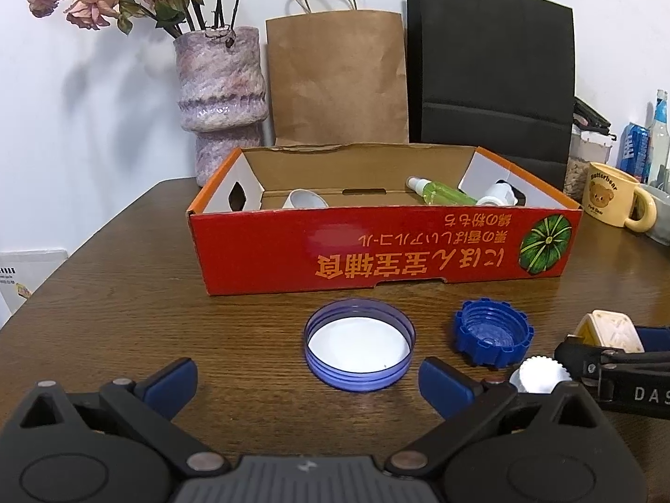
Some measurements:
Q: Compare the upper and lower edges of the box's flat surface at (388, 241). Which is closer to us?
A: upper
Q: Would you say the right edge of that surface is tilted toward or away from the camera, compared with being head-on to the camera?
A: away
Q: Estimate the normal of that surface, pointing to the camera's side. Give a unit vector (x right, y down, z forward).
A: (0.10, 0.53, -0.84)
